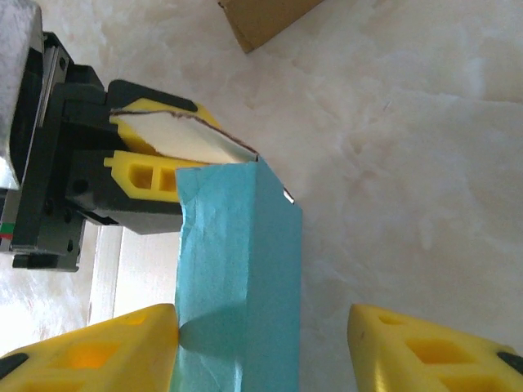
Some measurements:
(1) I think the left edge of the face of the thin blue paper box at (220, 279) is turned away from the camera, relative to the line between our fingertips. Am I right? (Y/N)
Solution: Y
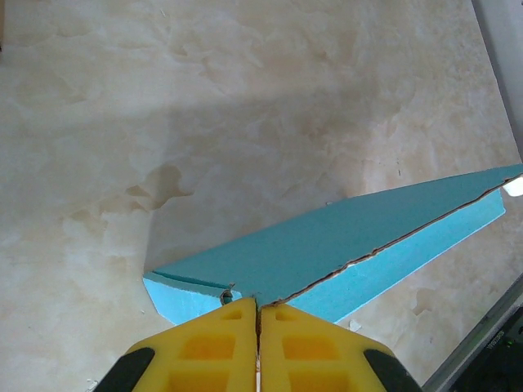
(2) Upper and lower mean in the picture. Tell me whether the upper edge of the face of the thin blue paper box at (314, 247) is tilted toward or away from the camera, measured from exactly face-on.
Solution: Away.
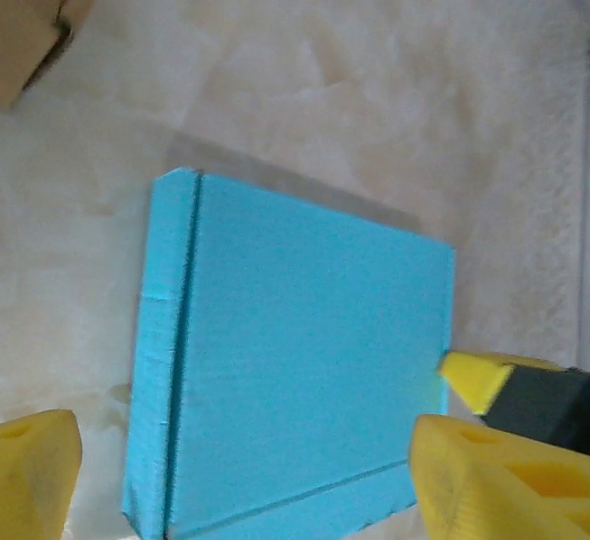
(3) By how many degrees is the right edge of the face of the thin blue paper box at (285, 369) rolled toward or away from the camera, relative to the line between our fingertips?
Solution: Away by 40°.
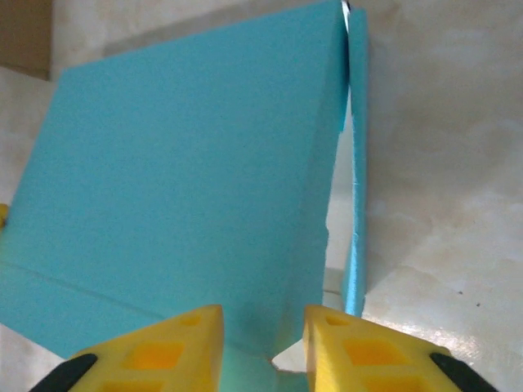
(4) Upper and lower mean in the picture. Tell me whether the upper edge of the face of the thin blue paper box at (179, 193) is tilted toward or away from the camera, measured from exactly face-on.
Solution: Away.
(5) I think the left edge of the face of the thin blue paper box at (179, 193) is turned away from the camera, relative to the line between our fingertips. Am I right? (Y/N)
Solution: Y
